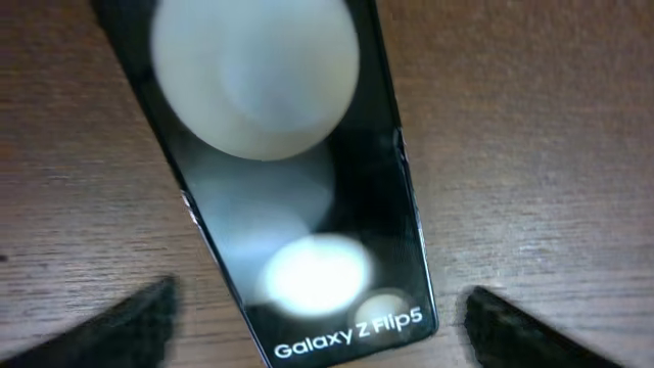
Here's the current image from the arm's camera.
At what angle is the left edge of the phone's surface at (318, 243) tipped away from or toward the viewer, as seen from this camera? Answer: toward the viewer by 3°
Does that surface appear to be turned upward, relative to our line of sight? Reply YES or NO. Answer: NO
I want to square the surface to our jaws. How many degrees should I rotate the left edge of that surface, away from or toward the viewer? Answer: turn it away from the viewer by 4°
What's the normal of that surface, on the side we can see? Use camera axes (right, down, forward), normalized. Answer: x=0.06, y=0.34, z=-0.94
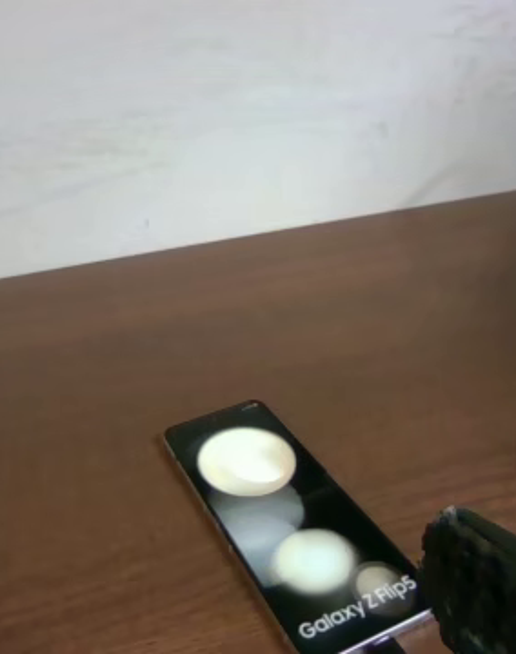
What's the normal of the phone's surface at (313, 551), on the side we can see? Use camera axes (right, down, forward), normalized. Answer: x=0.00, y=-0.83, z=-0.55
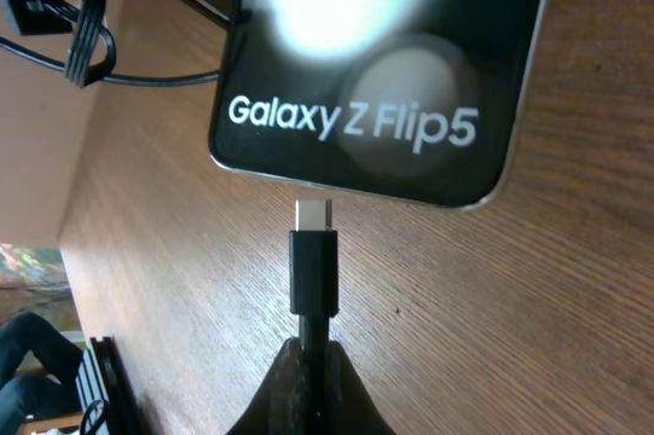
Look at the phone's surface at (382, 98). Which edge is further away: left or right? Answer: the left edge
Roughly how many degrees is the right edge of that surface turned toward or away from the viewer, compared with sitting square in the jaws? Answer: toward the viewer by 30°
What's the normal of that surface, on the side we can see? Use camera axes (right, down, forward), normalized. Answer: x=-0.49, y=-0.07, z=-0.87
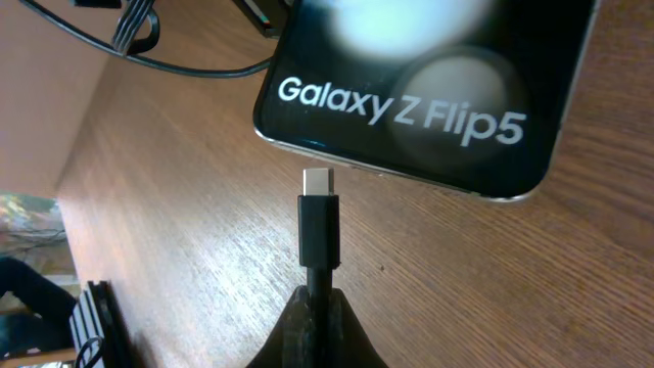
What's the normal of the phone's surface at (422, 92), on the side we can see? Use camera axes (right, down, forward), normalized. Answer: x=-0.37, y=-0.22, z=-0.90
